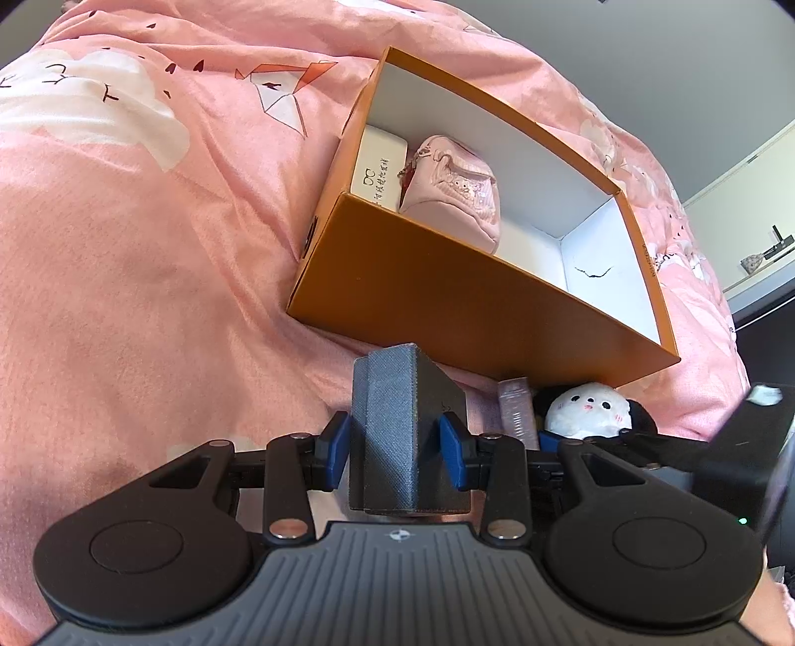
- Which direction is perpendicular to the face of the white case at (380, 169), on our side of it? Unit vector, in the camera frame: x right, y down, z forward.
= x=0.40, y=-0.41, z=-0.82
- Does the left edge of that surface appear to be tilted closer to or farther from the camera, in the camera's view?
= Closer to the camera
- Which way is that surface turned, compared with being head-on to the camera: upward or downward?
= Upward
